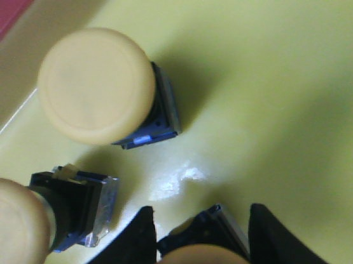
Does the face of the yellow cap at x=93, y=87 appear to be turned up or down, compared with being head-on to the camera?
Up.
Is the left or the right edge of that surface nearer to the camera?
Right.
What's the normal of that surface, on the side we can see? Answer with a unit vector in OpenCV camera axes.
[-0.14, -0.10, -0.99]
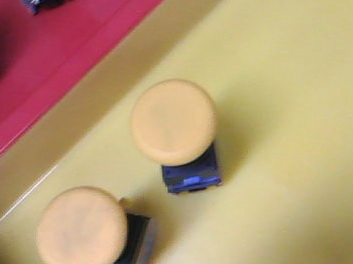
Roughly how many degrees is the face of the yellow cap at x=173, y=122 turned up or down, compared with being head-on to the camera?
Up by 21°.
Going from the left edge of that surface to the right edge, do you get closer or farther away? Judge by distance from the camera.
Closer.
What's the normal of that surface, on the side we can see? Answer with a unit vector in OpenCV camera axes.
[-0.13, -0.33, -0.93]
